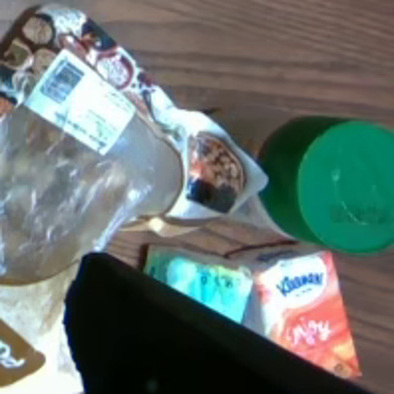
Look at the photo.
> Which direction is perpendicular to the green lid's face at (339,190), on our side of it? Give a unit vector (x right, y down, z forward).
x=0.59, y=0.18, z=-0.79
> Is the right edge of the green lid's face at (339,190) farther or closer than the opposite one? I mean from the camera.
Farther.
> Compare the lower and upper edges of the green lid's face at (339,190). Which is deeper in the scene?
Lower.
